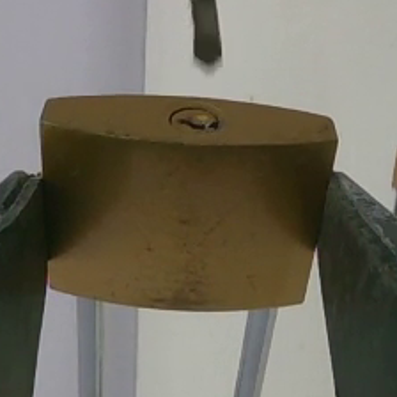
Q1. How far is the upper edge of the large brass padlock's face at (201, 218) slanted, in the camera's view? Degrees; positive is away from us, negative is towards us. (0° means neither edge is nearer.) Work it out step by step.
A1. Normal (right, down, forward): (0.00, 0.62, -0.78)
Result: -40

